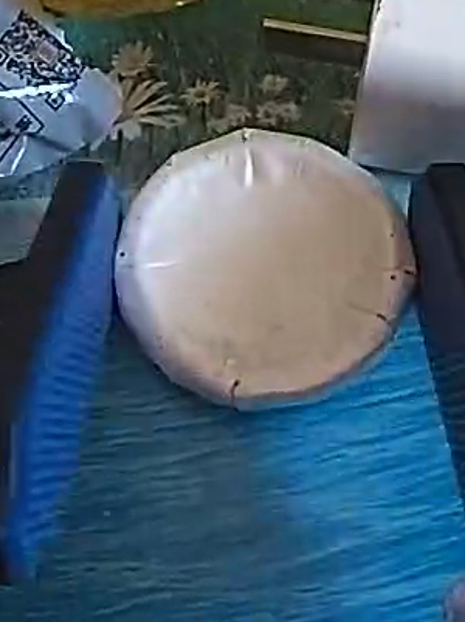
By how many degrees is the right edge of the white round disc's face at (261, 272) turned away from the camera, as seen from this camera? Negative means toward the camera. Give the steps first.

Normal (right, down, forward): [-0.03, -0.33, -0.94]
Result: -1

